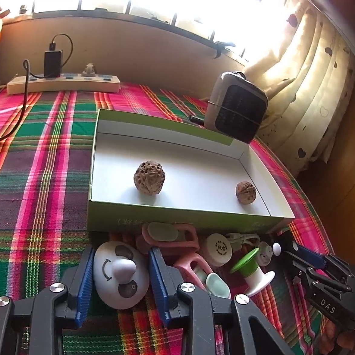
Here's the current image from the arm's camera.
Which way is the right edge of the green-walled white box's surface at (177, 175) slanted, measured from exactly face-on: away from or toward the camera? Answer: Away.
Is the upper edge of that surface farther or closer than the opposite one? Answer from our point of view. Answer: Farther.
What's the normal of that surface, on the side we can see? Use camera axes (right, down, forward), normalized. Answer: [0.39, -0.70, -0.60]
